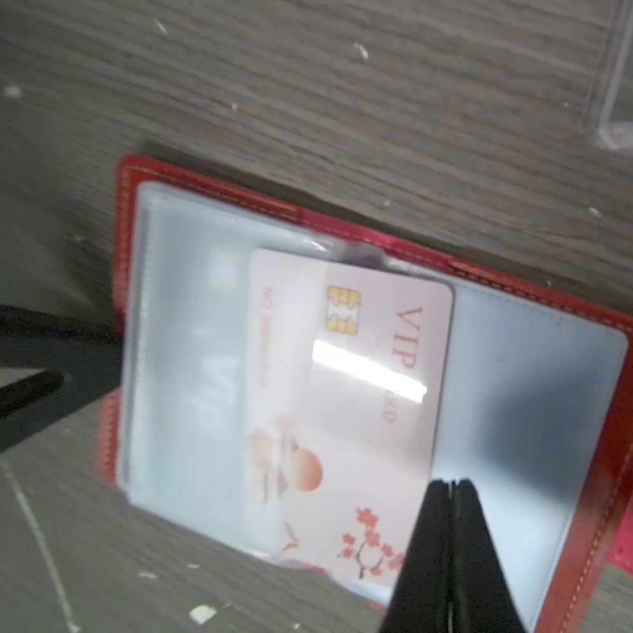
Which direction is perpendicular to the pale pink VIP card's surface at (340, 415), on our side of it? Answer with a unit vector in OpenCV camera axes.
[-0.48, 0.27, -0.84]
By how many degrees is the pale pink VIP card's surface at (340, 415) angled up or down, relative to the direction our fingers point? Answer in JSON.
{"direction": "up", "degrees": 18}
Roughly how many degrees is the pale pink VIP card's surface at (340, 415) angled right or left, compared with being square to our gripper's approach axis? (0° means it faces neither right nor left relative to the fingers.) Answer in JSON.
{"direction": "left", "degrees": 12}
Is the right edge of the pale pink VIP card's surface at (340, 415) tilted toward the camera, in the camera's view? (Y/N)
Y
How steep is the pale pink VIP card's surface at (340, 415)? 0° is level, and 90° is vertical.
3 deg
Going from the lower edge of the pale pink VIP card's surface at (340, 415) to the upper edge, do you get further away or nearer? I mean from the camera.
nearer
